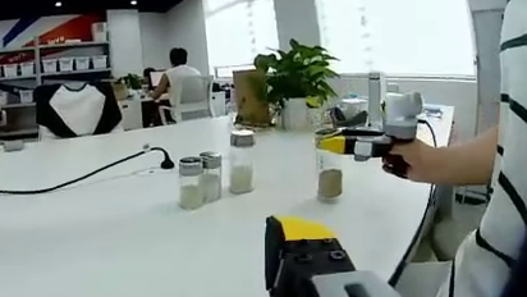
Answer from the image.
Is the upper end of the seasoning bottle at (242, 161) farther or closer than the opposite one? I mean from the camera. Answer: Closer
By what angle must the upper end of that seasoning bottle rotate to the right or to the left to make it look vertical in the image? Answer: 0 deg
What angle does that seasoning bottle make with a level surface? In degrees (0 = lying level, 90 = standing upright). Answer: 88 deg
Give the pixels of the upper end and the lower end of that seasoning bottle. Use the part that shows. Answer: (241, 129) and (241, 192)
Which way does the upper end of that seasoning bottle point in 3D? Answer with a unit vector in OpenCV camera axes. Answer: (-0.01, -0.97, -0.25)
